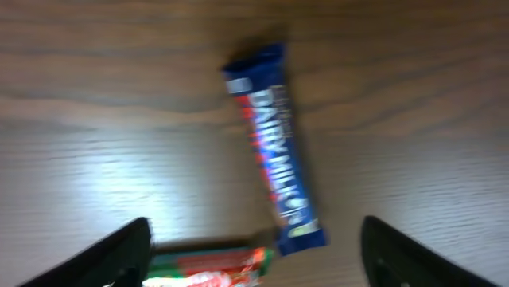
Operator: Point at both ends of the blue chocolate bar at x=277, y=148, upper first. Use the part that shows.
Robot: x=250, y=51 and x=306, y=250
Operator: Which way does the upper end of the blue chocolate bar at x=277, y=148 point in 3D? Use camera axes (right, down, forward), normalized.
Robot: x=-0.28, y=-0.91, z=-0.31
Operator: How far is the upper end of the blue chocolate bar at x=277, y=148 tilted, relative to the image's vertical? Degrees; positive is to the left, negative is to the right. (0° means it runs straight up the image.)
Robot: 16
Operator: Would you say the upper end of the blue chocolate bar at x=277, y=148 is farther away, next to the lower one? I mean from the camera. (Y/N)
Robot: N
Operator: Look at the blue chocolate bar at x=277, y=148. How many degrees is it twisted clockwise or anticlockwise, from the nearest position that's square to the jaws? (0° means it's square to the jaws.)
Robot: Anticlockwise by 17°.
